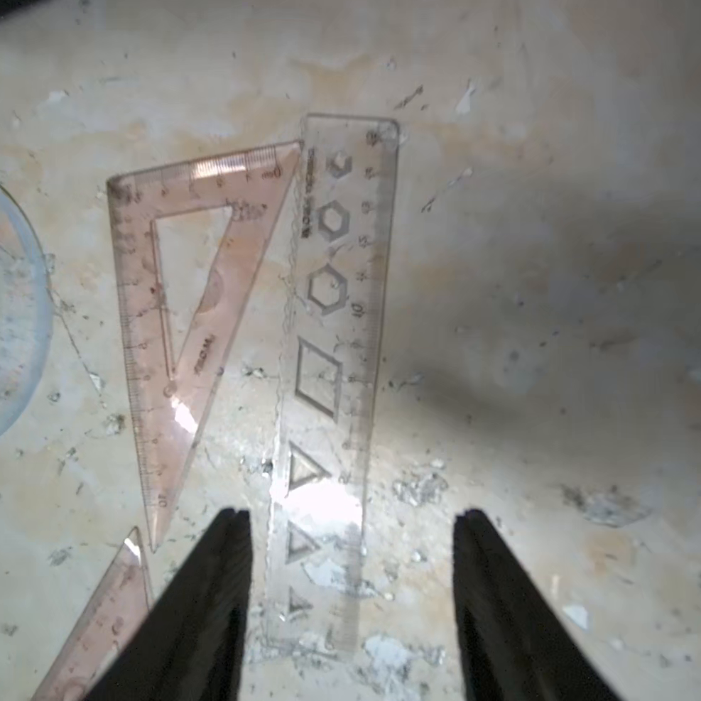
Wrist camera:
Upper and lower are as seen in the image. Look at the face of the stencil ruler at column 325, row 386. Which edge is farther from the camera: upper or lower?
lower
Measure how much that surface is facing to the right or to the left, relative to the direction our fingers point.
11 degrees left
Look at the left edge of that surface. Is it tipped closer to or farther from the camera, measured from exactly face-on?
farther
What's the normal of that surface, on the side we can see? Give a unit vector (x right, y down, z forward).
x=-0.16, y=0.18, z=-0.97
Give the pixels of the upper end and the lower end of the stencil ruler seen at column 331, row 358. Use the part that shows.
column 350, row 116 and column 309, row 649
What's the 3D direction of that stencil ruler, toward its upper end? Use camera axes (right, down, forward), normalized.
x=0.09, y=-0.98, z=-0.20
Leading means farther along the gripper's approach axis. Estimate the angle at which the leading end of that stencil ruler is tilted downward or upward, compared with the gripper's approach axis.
65 degrees up
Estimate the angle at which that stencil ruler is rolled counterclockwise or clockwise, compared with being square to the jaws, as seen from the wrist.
5 degrees CW
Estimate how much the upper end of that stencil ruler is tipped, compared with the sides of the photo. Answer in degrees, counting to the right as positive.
4
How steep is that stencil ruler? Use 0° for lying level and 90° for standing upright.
0 degrees
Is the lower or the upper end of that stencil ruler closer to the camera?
upper
